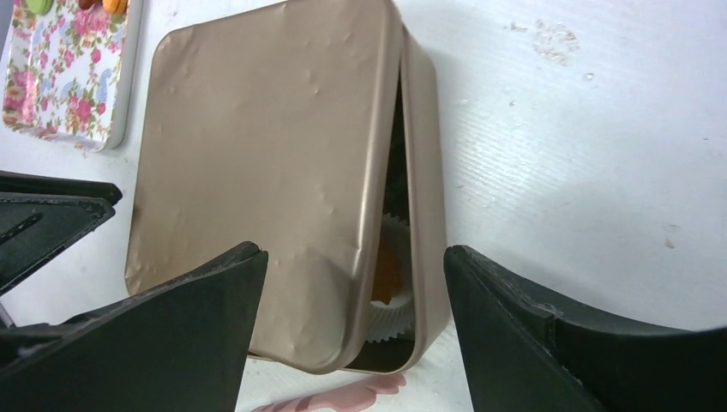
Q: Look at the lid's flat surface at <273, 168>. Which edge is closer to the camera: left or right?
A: The right edge
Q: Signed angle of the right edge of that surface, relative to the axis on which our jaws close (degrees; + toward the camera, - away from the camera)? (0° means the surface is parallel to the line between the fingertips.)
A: 29
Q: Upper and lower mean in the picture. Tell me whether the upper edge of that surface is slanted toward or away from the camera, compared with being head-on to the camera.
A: Away from the camera
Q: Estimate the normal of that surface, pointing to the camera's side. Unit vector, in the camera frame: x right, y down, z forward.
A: [-0.47, -0.08, -0.88]
